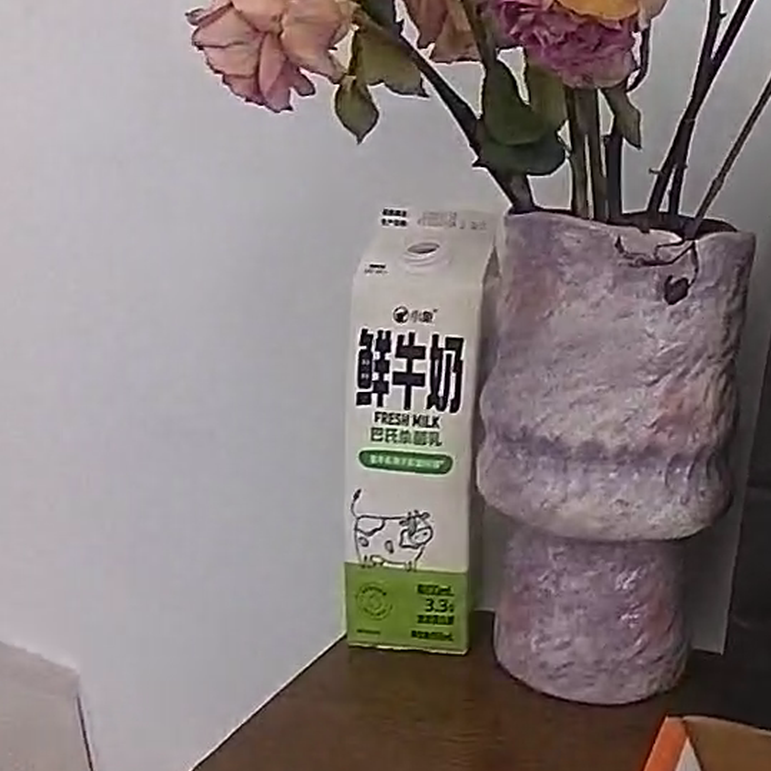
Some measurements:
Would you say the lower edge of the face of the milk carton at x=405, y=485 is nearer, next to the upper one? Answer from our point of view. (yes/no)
no
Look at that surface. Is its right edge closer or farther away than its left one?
closer
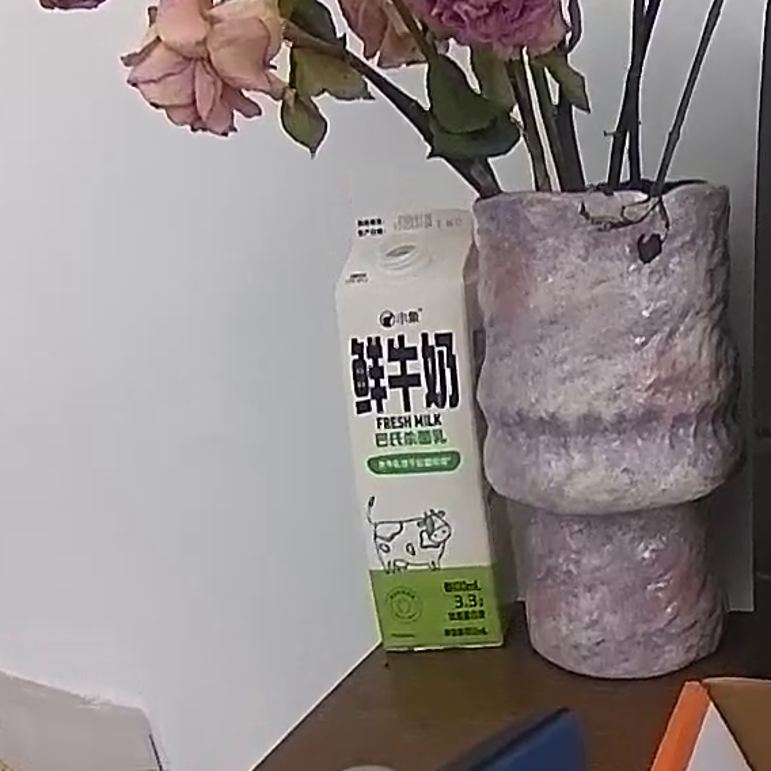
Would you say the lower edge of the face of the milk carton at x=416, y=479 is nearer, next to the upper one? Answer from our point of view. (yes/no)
no
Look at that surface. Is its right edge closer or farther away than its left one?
closer
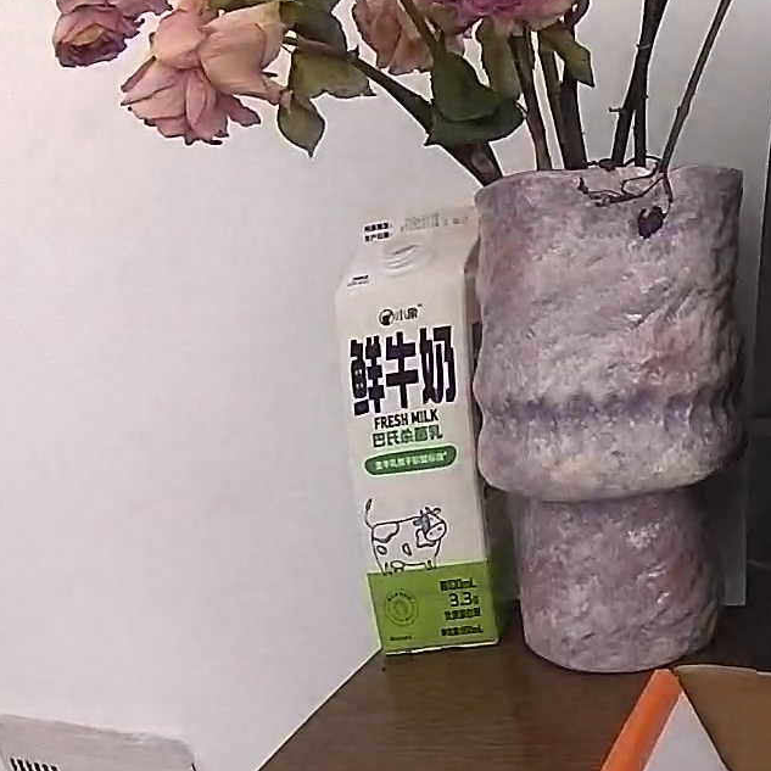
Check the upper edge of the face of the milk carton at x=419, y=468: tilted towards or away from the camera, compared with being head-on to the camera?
towards the camera
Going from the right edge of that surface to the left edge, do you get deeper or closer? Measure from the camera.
deeper
